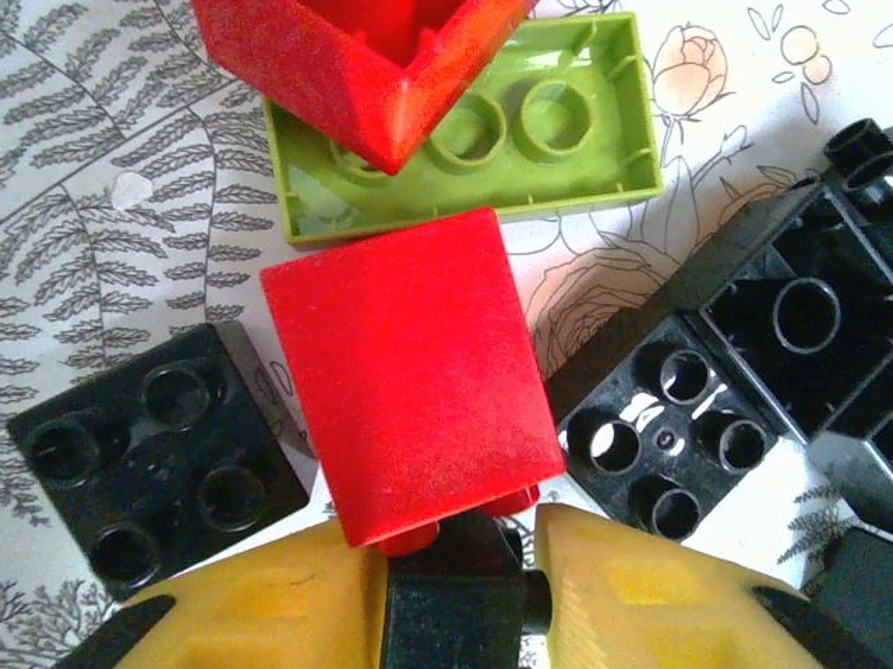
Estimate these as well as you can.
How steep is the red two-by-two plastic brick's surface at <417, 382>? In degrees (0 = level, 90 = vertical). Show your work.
Normal (right, down, forward): x=0.13, y=0.02, z=-0.99
Up: x=0.15, y=0.04, z=-0.99
Result: 2°.
